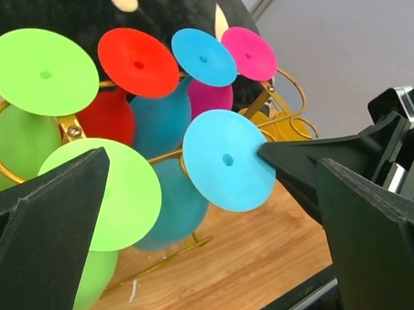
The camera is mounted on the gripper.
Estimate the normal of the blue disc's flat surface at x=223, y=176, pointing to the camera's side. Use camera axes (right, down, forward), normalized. (0.45, -0.38, -0.81)
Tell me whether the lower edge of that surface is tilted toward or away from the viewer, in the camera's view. toward the viewer
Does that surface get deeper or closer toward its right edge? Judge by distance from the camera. deeper
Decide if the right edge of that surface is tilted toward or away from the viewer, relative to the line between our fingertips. away from the viewer
